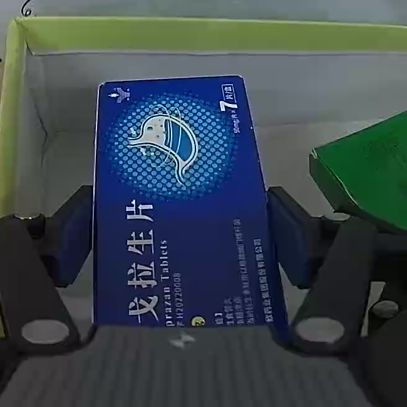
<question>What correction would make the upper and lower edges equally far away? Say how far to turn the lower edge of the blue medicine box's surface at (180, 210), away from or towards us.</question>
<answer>turn it away from us by 24 degrees</answer>
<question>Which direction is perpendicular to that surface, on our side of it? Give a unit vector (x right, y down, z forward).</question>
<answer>[0.02, -0.41, -0.91]</answer>
